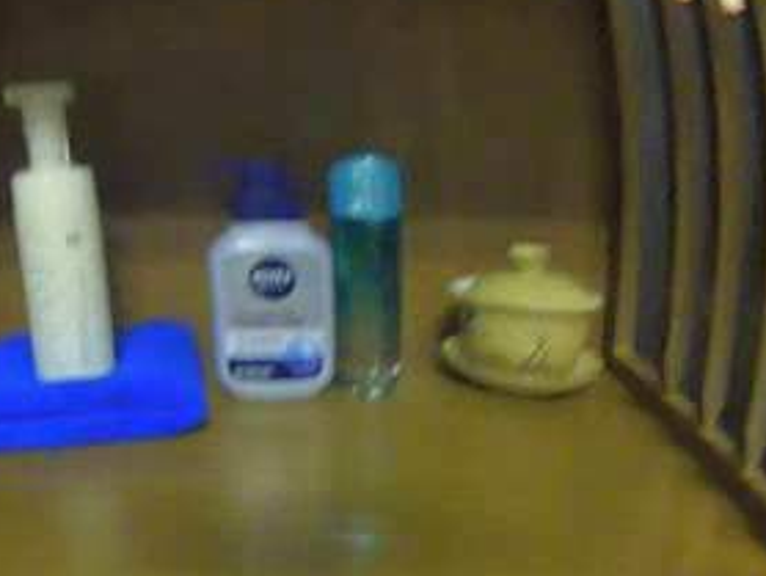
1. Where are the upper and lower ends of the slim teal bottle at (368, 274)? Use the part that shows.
(362, 153) and (368, 397)
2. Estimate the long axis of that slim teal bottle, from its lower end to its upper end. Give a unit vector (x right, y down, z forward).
[0.02, -0.97, -0.24]
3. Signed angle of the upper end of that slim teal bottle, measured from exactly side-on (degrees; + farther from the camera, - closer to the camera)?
-13
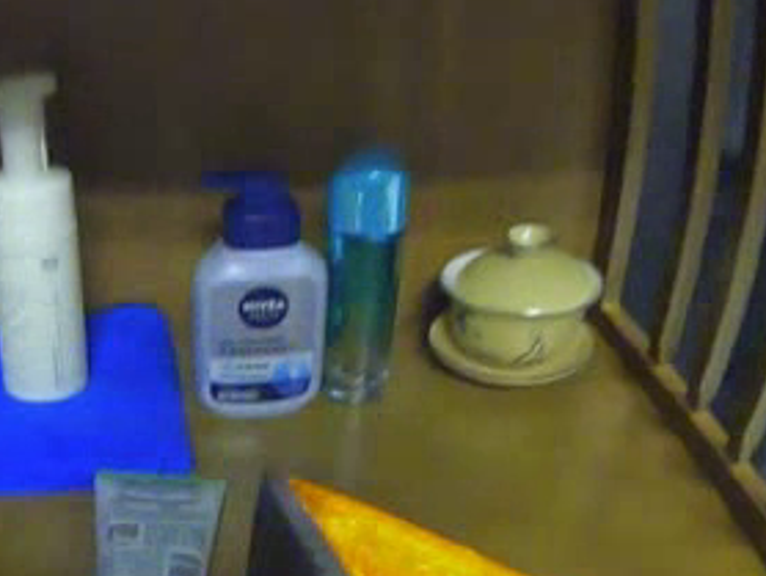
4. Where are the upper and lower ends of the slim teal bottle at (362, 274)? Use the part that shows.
(366, 147) and (352, 401)
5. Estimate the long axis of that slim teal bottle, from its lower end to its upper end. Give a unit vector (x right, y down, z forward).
[0.04, -0.88, -0.47]
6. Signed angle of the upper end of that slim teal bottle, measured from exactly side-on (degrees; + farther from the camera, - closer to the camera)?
-28
